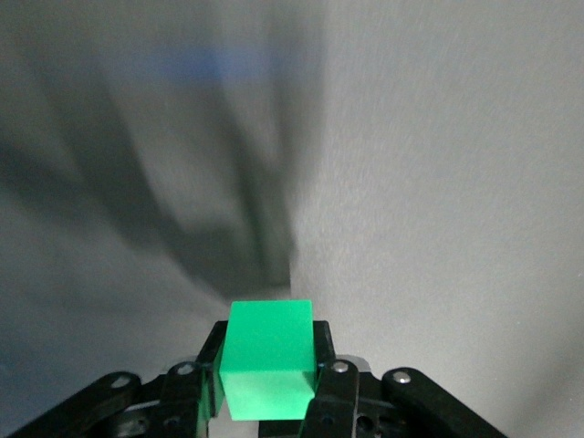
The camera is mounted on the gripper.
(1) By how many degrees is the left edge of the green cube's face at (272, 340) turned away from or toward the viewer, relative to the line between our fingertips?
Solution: toward by 1 deg
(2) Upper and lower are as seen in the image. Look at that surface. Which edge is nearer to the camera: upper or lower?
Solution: lower
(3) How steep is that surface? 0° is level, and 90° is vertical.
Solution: 90 deg
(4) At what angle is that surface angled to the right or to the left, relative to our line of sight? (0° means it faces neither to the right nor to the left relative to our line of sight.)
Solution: left by 4 deg
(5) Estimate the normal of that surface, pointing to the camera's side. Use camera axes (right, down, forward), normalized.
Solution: [-0.01, -0.80, -0.60]
